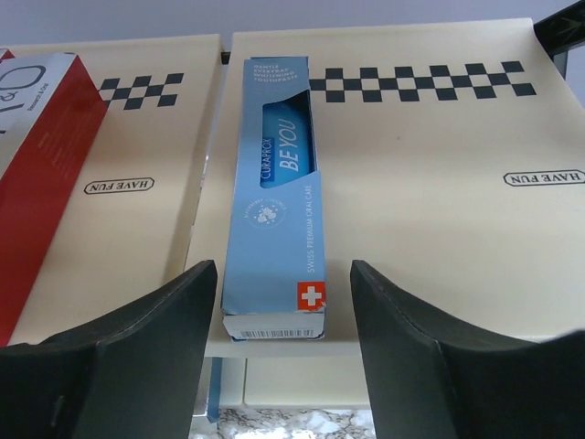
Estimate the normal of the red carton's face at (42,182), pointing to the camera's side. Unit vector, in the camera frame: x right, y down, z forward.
(1.00, -0.08, -0.04)

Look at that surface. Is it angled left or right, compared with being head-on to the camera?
right

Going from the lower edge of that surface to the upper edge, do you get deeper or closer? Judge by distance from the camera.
deeper

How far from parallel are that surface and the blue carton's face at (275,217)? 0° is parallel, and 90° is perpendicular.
90°

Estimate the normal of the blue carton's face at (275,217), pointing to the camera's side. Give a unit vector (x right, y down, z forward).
(-0.07, -0.60, -0.80)

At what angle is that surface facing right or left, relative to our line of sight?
8° left

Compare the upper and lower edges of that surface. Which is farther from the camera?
upper

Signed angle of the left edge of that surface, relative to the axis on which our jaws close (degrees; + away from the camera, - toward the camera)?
4

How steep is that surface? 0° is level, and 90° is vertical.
2°

